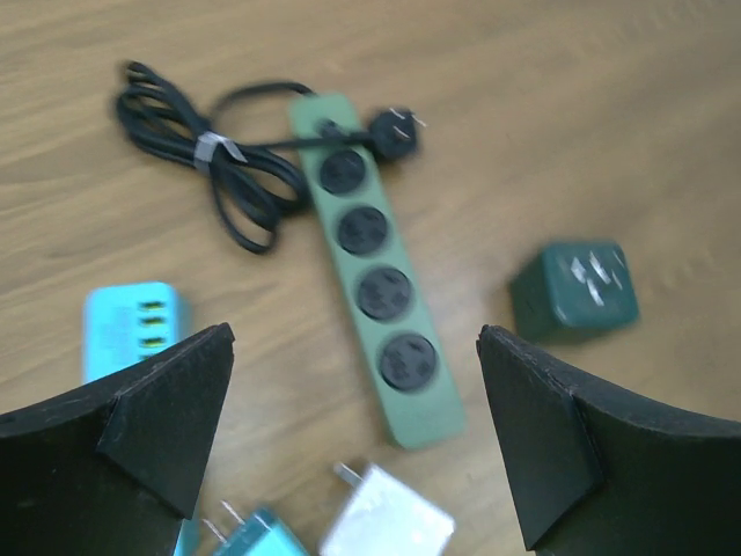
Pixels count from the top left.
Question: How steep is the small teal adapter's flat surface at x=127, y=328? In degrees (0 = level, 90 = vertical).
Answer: 2°

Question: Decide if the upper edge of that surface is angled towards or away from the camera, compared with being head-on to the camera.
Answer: away from the camera

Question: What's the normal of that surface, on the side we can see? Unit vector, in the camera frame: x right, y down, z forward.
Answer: [0.14, -0.32, -0.94]

